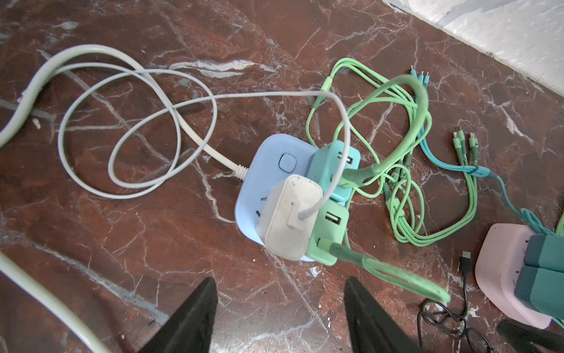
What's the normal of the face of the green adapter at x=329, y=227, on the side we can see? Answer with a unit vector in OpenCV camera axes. (0.31, -0.14, -0.94)
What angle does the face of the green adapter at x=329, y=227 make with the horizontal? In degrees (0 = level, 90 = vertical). 3 degrees.
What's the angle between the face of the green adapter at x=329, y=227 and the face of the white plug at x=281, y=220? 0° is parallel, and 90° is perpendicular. 6 degrees.
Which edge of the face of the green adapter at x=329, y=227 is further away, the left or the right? The right edge.
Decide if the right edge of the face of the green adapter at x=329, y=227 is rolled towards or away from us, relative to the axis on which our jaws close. Away from us.
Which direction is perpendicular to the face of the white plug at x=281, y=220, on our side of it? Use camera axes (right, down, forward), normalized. (0.21, -0.13, -0.97)
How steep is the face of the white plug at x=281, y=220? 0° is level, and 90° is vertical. 3 degrees.
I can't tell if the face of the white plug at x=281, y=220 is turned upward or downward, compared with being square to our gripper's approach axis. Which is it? Upward.
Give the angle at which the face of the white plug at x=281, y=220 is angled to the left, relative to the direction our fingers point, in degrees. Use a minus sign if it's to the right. -13
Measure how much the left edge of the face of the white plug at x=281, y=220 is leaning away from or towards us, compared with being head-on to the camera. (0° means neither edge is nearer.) Towards us by 12 degrees.
